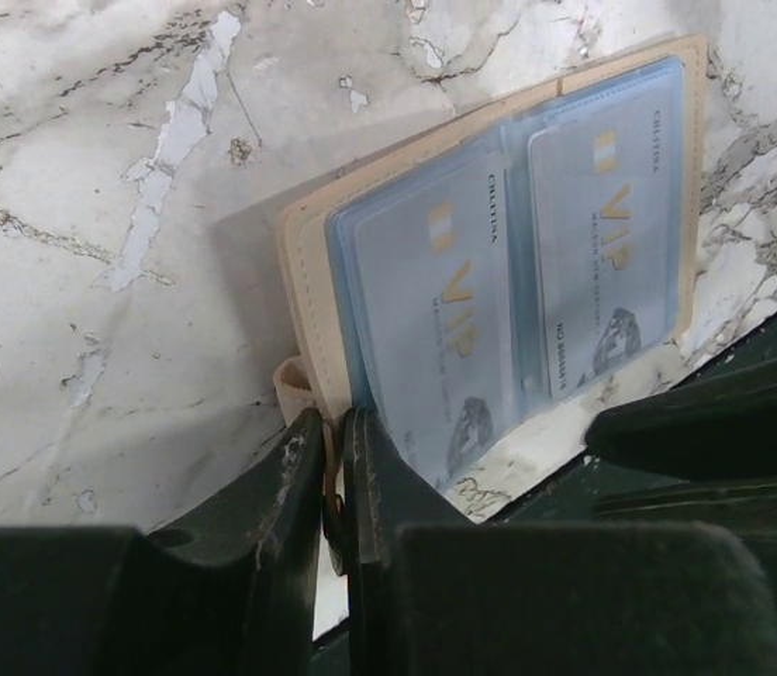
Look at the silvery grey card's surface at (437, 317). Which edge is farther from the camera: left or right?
the right edge
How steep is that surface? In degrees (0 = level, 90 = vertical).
7°
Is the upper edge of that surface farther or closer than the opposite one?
closer
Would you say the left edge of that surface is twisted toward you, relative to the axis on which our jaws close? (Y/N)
Y
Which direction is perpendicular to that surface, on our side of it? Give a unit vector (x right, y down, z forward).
[0.63, 0.26, -0.73]
